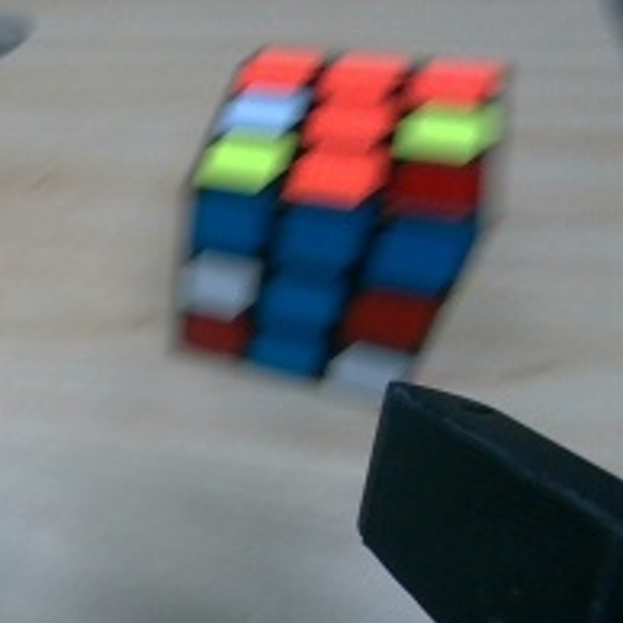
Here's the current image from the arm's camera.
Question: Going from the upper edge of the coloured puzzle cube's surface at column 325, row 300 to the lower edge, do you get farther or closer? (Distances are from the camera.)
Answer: farther

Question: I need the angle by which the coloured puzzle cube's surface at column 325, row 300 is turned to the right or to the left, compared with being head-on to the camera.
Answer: 9 degrees left

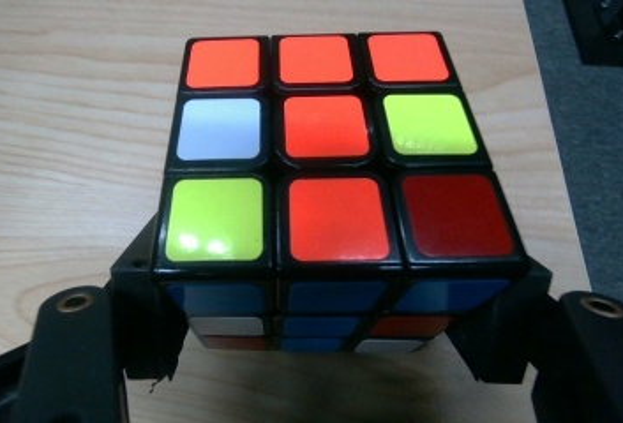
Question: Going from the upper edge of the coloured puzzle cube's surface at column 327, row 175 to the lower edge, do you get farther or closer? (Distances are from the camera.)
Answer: closer

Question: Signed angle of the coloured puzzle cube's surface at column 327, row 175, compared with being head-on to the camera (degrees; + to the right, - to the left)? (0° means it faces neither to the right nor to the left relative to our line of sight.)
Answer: 8

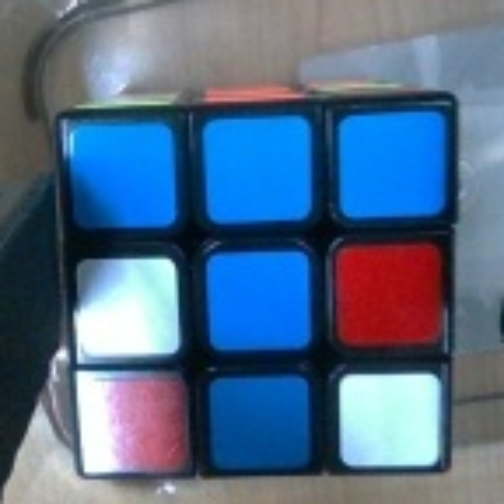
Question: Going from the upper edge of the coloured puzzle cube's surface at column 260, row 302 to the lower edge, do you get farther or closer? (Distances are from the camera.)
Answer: farther

